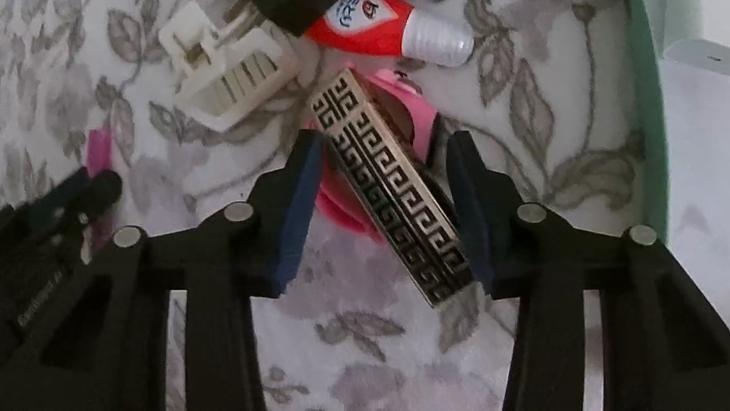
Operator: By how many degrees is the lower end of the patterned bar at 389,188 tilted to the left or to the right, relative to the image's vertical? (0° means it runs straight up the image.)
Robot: 31 degrees right
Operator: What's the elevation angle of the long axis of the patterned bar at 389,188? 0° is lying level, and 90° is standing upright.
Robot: 5 degrees
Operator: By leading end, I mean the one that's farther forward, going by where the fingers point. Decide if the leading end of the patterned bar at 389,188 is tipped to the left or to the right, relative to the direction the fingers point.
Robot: left
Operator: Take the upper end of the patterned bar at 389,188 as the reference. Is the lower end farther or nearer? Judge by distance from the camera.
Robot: nearer
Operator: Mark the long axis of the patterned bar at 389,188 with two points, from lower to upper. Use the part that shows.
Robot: 456,294 and 327,78
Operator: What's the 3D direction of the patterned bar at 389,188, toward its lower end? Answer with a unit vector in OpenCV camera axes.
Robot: (0.48, 0.87, -0.15)
